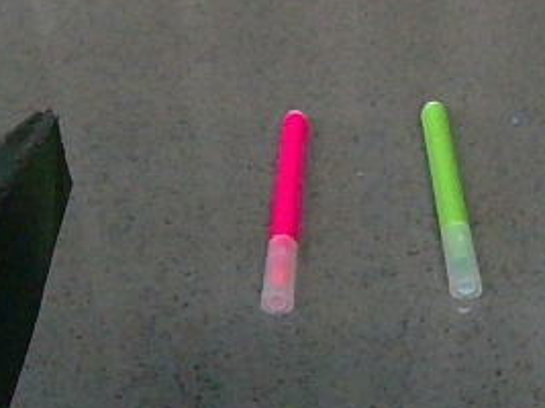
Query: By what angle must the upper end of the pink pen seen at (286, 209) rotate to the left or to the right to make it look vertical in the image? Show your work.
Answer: Ends: upper (296, 110); lower (276, 313)
Result: Turn it left by 6°.
